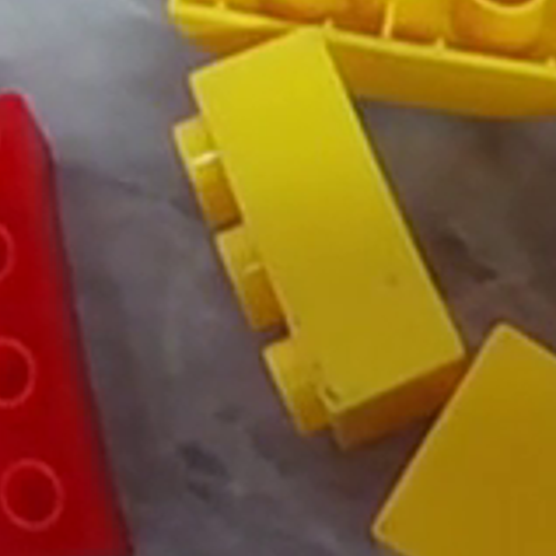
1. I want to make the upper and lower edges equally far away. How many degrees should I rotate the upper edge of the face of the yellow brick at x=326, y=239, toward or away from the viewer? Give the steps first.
Normal (right, down, forward): x=-0.11, y=-0.23, z=-0.97
Result: turn it toward the viewer by 15°
